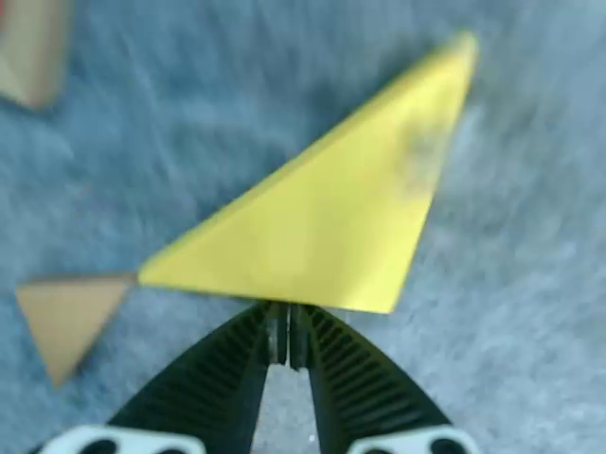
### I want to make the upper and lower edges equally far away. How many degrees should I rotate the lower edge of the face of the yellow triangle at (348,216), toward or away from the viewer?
turn it 25° toward the viewer

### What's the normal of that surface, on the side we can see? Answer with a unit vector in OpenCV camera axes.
(-0.05, 0.45, -0.89)

